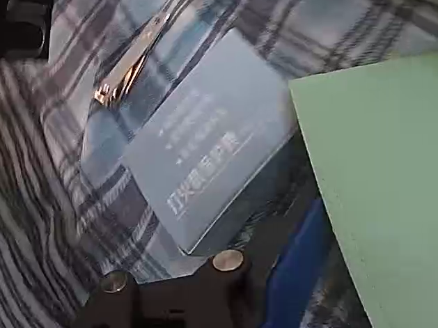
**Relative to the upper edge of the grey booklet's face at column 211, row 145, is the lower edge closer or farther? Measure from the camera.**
Closer

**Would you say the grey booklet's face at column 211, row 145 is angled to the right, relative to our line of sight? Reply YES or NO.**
NO

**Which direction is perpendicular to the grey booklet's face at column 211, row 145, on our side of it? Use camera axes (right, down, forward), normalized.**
(-0.49, -0.23, -0.84)

